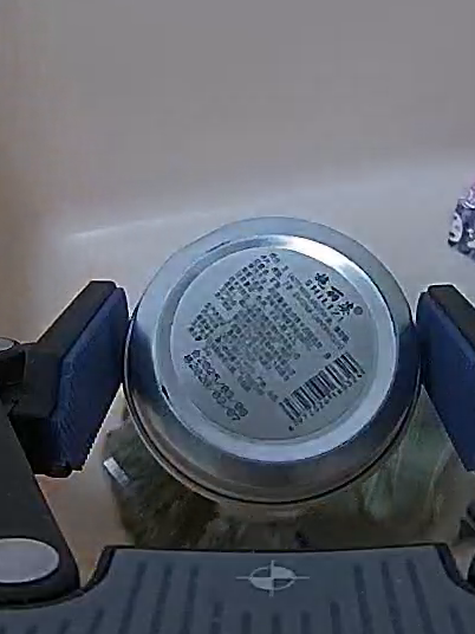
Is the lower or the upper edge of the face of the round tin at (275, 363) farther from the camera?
Upper
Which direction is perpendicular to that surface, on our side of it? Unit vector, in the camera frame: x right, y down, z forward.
[-0.02, -0.29, -0.96]
